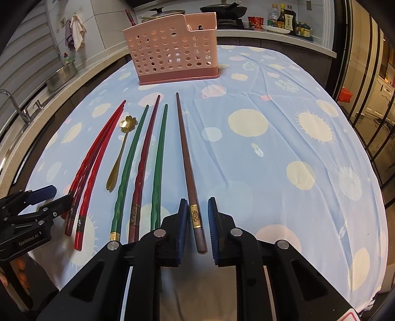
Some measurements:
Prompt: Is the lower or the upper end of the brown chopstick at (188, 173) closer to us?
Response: Lower

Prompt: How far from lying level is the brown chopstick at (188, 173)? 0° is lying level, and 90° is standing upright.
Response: 0 degrees

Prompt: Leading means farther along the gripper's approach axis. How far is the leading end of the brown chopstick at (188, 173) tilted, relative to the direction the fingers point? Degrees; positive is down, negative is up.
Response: -39

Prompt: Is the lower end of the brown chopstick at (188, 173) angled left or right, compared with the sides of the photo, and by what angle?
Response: Right by 9 degrees

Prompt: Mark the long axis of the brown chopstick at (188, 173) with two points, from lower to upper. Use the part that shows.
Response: (202, 253) and (177, 92)

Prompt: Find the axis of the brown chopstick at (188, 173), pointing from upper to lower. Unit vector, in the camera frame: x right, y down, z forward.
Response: (0.16, 0.77, -0.61)

